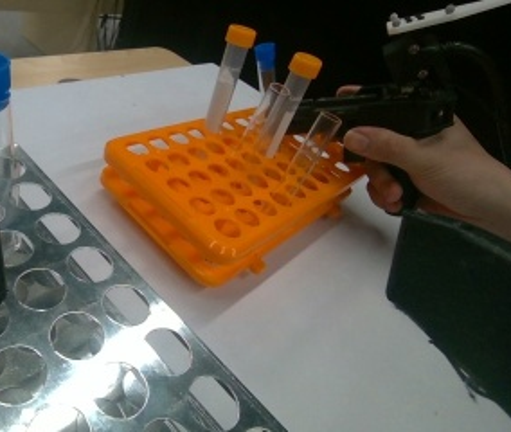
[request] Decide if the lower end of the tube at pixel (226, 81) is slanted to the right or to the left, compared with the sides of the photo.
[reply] Left
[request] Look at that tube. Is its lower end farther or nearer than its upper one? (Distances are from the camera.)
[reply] Farther
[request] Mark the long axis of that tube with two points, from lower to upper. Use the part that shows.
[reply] (210, 131) and (243, 26)
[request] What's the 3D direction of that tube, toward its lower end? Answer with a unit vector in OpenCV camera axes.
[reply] [-0.34, 0.78, 0.52]
